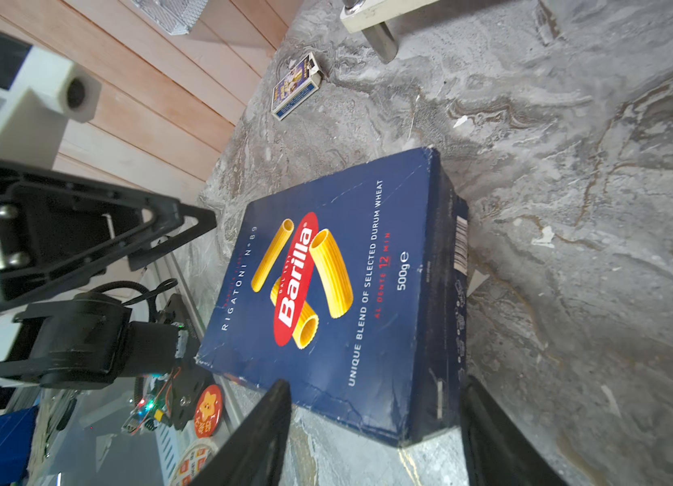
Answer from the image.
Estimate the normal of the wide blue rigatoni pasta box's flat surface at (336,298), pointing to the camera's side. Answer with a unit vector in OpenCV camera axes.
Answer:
(-0.67, -0.35, -0.65)
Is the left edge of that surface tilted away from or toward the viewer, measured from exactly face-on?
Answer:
Away.
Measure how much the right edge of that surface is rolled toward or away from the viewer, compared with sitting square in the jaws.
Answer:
37° toward.
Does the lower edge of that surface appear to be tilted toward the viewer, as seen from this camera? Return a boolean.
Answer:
True
